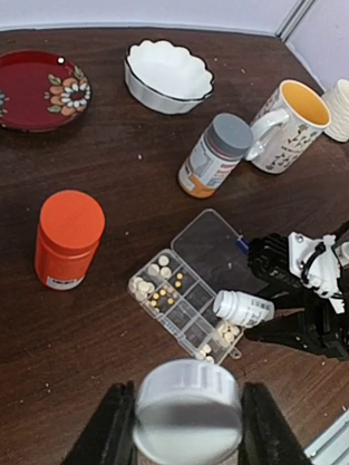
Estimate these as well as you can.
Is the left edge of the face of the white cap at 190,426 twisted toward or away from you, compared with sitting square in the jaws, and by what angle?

2 degrees away.

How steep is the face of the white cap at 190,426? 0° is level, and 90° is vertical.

44 degrees.

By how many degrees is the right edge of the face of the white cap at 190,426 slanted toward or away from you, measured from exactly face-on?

3 degrees toward.

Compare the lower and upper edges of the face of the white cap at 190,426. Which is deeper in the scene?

Lower.

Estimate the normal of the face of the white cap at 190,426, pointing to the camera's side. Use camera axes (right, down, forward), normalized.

(-0.07, 0.14, -0.99)

